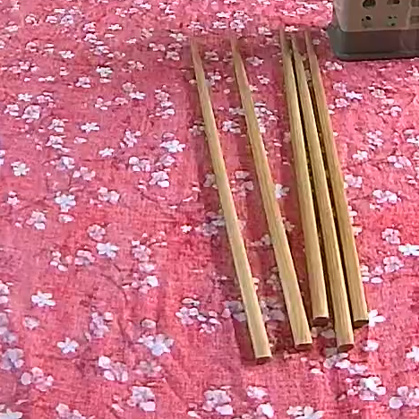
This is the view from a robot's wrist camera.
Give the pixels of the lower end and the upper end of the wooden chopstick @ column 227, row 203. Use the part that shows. column 265, row 361 and column 192, row 42
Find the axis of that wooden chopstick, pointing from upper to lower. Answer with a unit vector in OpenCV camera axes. x=0.13, y=0.72, z=-0.68
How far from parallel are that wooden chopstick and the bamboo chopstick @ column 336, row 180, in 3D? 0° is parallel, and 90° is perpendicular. 10 degrees
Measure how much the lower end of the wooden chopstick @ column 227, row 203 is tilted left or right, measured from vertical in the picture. 13 degrees right
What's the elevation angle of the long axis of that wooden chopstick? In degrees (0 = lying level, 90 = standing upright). 1 degree
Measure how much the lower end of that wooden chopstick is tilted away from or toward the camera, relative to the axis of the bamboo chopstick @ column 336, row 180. 0 degrees
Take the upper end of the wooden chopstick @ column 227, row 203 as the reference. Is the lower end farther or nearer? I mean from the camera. nearer
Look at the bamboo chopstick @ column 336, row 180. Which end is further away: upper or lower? upper
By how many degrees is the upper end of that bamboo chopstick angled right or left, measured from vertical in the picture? 11 degrees left
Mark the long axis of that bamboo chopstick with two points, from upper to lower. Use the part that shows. column 306, row 32 and column 362, row 326
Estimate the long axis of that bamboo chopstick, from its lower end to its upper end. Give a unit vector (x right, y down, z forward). x=0.05, y=-0.74, z=0.67
